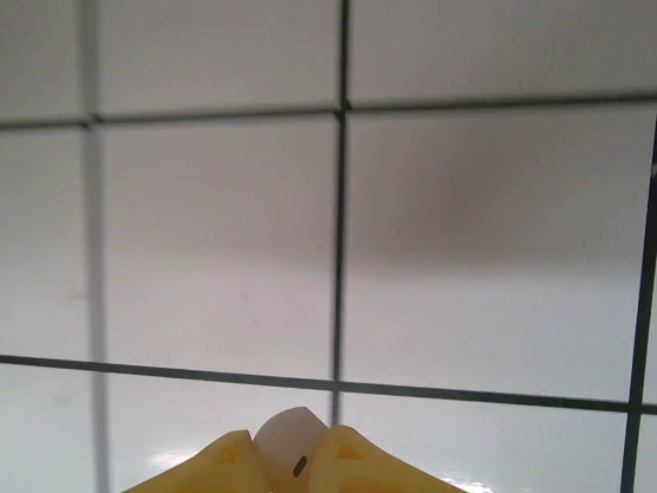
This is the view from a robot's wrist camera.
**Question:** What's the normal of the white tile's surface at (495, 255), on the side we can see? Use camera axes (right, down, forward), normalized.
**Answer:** x=-0.11, y=0.01, z=-0.99

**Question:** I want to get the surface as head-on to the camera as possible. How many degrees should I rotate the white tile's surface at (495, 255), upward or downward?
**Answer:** Turn it 2° up

